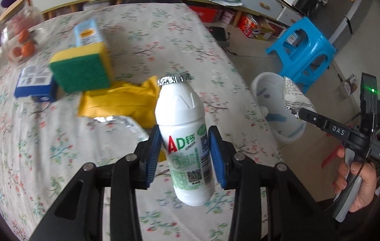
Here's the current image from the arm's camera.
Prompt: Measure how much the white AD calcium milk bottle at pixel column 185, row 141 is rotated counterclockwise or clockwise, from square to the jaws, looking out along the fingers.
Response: 11 degrees counterclockwise.

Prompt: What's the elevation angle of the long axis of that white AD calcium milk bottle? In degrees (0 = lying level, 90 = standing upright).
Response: 21 degrees.

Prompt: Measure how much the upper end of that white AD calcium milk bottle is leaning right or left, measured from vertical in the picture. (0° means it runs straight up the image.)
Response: 10 degrees left.

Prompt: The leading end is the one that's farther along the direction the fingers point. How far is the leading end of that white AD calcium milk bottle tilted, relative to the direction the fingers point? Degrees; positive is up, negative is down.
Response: 67

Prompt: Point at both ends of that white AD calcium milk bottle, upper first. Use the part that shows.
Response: column 174, row 74 and column 197, row 206

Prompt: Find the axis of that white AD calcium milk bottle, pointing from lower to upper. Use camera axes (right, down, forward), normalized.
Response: [-0.17, -0.98, -0.06]

